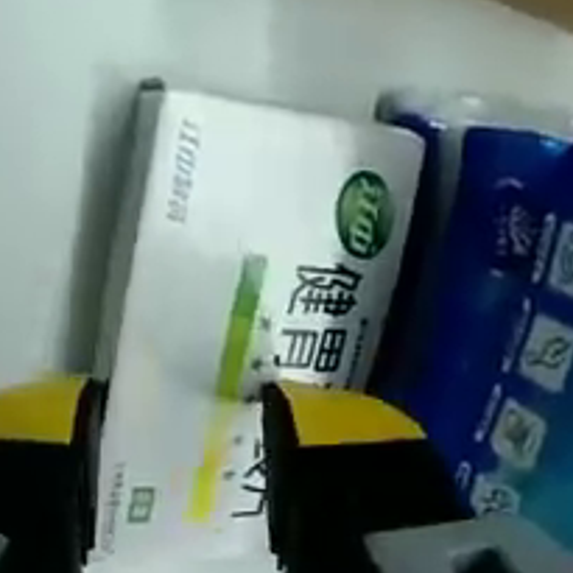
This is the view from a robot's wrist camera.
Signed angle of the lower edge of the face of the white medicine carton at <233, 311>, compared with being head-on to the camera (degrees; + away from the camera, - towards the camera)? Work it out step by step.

Normal (right, down, forward): x=0.42, y=0.28, z=-0.86
Result: 20

